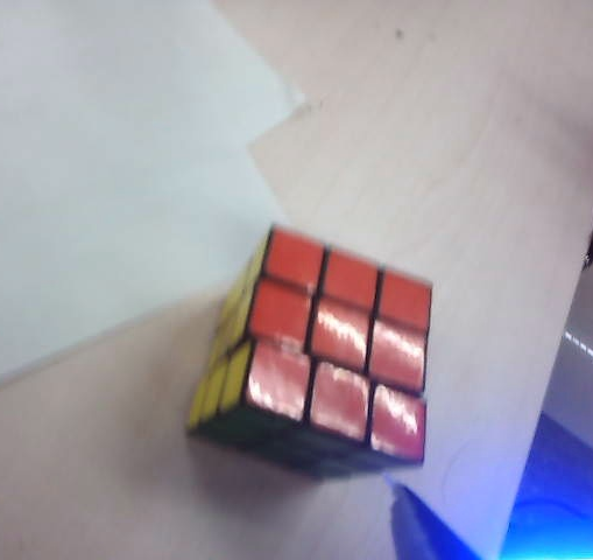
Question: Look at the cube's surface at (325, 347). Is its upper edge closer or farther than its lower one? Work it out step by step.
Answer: Normal (right, down, forward): [0.39, -0.38, -0.84]
Result: farther

